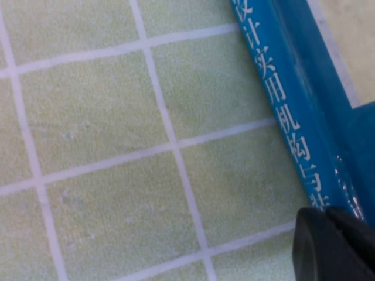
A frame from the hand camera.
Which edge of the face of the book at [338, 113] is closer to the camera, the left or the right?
The right edge.
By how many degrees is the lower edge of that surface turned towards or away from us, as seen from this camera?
Away from us by 5°.
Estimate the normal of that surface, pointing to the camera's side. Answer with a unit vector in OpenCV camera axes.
[-0.78, 0.13, -0.61]
